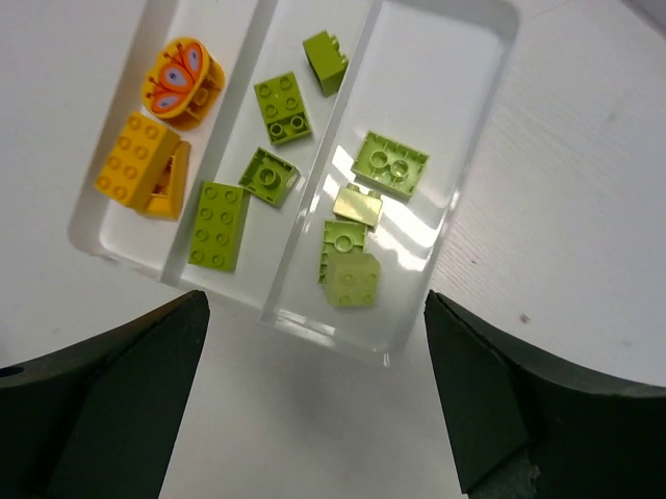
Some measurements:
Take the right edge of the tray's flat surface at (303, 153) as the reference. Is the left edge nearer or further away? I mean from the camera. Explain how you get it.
Normal (right, down, forward): x=-0.10, y=-0.03, z=-0.99
Result: further away
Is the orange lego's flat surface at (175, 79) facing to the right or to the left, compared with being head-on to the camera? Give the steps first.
Normal (right, down, forward): x=-0.08, y=-0.04, z=-1.00
Result: left
